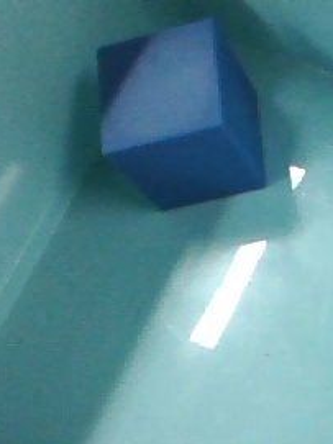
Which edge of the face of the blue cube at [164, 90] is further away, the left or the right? the left edge
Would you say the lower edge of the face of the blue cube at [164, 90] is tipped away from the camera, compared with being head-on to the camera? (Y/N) N
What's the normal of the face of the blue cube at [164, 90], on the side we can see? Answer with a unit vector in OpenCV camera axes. [-0.46, -0.45, -0.77]
